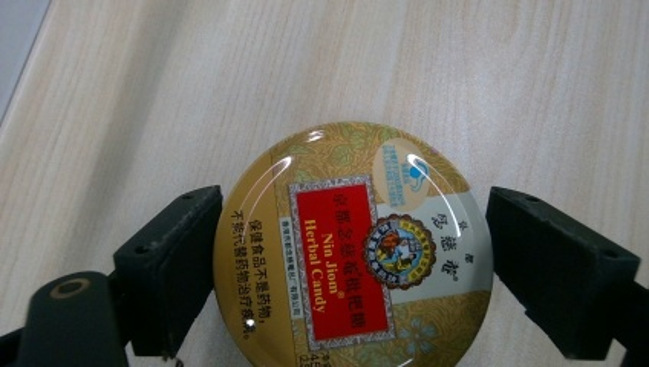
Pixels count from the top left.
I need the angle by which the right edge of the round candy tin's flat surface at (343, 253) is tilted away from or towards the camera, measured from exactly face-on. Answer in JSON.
{"direction": "away", "degrees": 4}
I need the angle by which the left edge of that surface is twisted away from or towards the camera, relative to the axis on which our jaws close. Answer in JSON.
{"direction": "towards", "degrees": 1}
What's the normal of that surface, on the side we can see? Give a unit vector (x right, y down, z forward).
[0.01, -0.14, -0.99]
